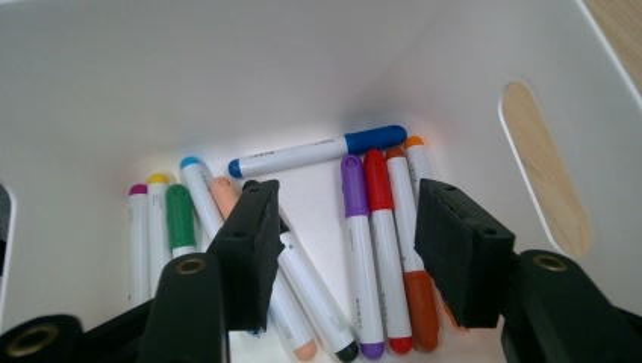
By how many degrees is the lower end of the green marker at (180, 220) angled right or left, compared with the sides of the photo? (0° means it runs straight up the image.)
6° right
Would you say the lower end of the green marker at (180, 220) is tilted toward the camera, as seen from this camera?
Yes
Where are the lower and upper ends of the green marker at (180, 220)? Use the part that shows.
(183, 256) and (176, 184)
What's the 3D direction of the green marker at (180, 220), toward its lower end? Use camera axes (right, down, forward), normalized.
x=0.23, y=0.91, z=-0.33
